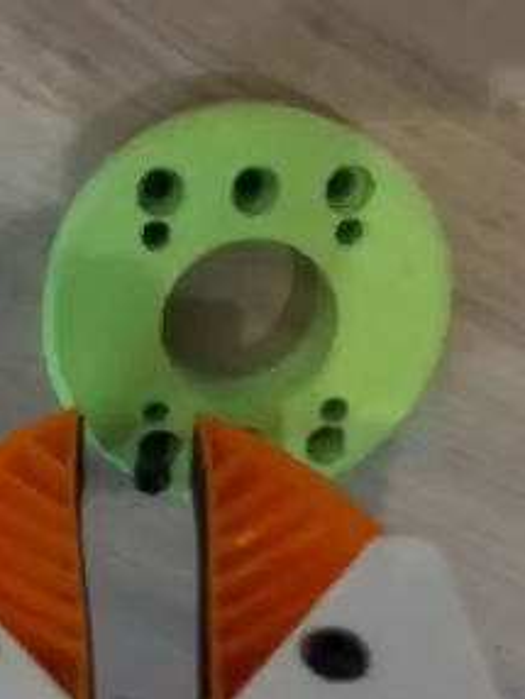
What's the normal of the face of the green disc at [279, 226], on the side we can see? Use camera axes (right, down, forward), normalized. (0.18, 0.32, -0.93)
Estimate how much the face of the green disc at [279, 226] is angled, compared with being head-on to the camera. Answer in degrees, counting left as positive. -12
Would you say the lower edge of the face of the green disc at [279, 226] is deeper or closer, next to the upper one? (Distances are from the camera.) Deeper.
